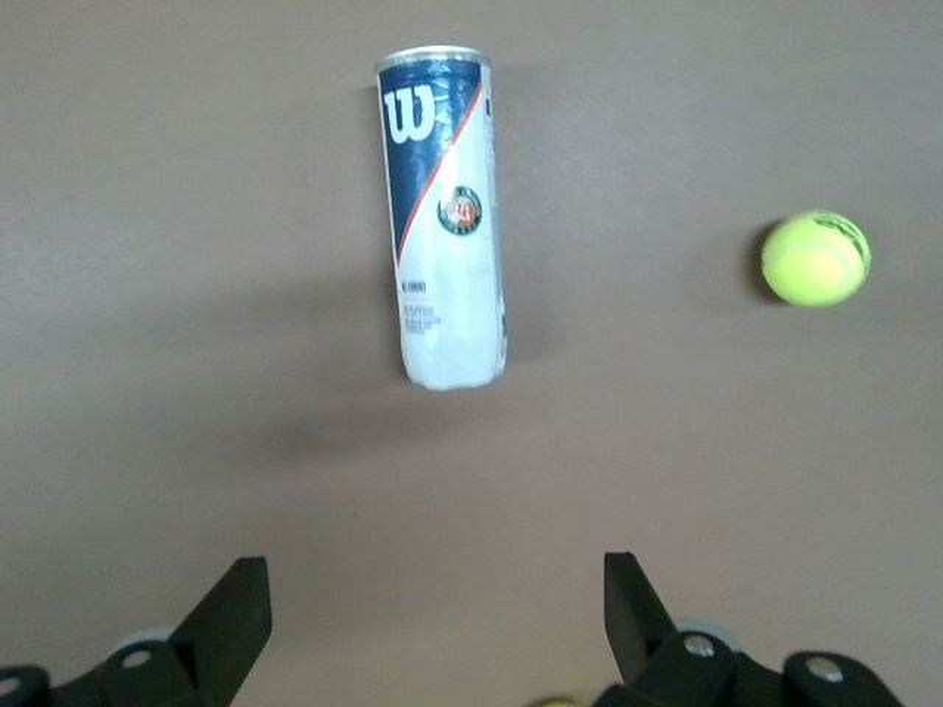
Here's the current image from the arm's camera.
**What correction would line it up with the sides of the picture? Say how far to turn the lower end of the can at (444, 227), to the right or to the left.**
turn it left by 5 degrees

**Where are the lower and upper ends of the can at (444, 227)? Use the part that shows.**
(457, 388) and (429, 46)

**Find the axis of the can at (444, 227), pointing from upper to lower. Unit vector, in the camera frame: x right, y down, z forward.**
(0.07, 0.97, 0.23)

